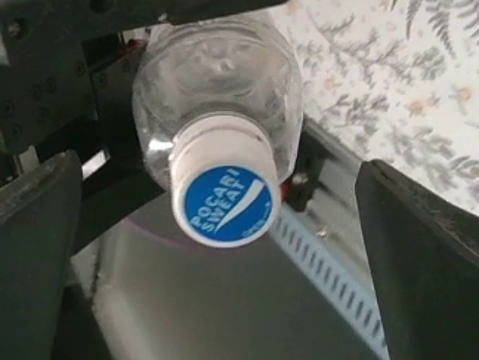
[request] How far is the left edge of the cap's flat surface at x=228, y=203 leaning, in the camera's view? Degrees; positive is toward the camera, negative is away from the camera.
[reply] 4
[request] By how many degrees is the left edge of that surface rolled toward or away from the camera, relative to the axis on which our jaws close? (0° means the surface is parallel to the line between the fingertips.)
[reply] Toward by 4°.
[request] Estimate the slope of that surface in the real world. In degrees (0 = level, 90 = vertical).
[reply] 64°.
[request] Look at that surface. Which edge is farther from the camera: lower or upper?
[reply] Lower.
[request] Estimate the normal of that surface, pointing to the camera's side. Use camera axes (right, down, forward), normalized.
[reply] (0.08, 0.50, -0.86)
